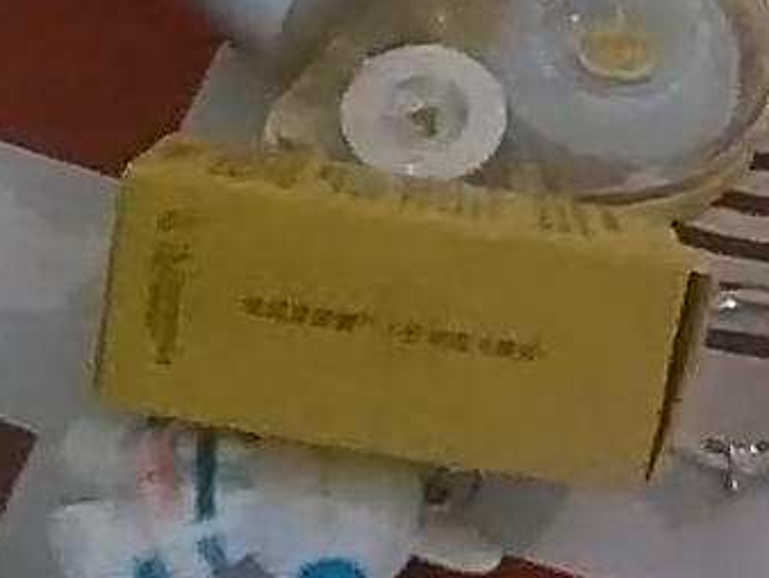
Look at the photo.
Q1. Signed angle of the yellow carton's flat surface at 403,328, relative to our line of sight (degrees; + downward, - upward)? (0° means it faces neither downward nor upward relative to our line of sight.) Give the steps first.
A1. Normal (right, down, forward): [-0.03, 0.20, -0.98]
Result: 13

